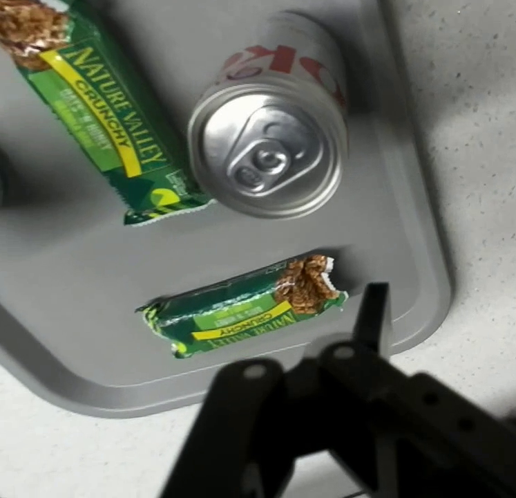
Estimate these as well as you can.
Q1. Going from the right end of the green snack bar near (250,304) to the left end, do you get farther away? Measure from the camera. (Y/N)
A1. Y

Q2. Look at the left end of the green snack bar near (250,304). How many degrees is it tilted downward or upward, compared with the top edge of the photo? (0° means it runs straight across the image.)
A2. Downward by 19°

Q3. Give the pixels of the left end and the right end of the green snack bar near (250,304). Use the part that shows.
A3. (146,339) and (341,273)

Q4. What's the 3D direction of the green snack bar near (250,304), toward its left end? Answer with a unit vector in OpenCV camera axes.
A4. [-0.89, 0.32, 0.32]

